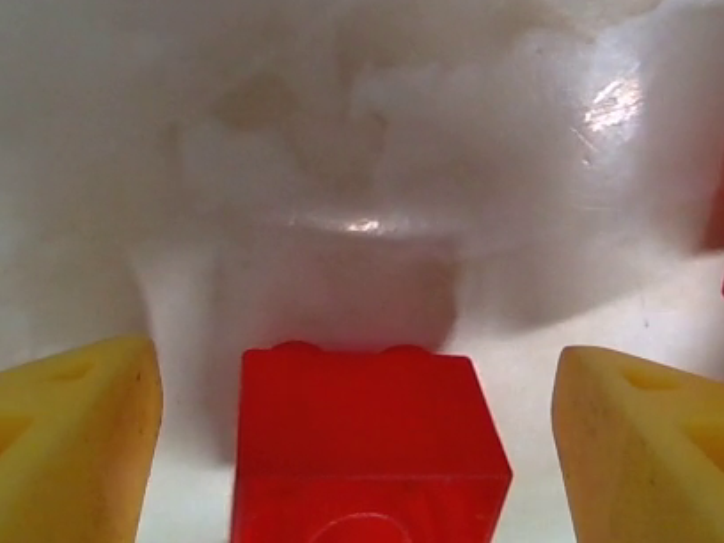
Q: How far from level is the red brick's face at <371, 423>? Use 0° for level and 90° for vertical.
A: 90°
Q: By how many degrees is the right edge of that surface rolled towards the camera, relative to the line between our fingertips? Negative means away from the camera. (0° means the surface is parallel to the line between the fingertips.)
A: -4
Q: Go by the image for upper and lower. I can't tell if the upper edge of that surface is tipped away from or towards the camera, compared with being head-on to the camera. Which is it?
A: away
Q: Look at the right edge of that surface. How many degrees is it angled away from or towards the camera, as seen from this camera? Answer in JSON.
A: {"direction": "away", "degrees": 7}
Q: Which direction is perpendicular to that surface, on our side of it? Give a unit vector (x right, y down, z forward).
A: [0.08, -0.81, -0.58]
